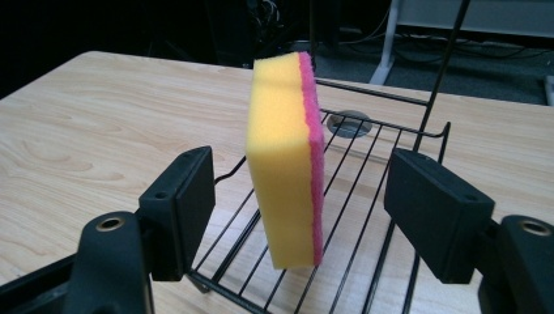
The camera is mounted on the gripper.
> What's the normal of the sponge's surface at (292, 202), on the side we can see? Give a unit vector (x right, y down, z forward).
(0.02, 0.70, -0.71)
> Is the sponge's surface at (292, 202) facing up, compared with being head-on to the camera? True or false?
False
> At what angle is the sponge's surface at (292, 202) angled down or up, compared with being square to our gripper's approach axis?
Down by 27 degrees
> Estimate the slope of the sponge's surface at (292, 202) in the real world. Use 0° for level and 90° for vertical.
89 degrees
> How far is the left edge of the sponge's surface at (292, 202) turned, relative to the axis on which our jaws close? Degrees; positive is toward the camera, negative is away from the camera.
1
